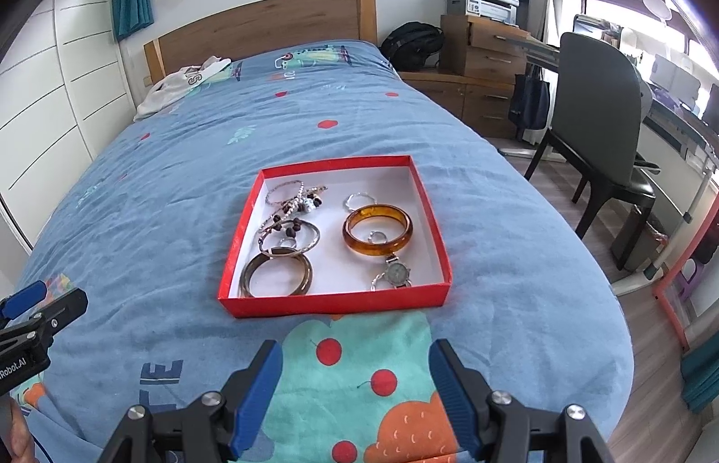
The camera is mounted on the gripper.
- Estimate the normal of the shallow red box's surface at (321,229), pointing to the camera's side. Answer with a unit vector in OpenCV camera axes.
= x=-0.07, y=-0.69, z=-0.72
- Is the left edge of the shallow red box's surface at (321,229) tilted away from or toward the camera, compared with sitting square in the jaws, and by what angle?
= Away by 5°.
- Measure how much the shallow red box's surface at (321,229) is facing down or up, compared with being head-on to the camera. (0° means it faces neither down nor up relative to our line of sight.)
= Up by 45°.
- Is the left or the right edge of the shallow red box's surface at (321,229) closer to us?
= Right.
